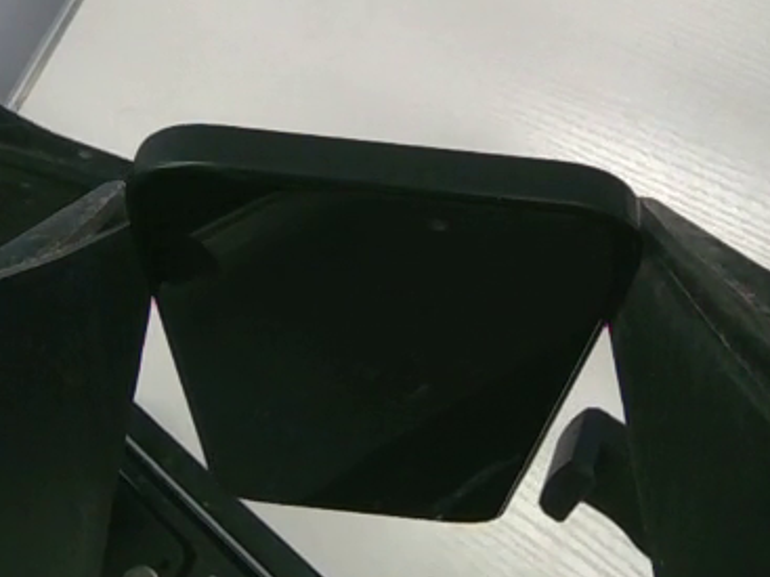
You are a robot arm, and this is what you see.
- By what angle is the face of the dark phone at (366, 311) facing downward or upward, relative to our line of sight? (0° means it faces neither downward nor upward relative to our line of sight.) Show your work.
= Normal (right, down, forward): (-0.07, 0.77, -0.63)
Result: 52 deg downward
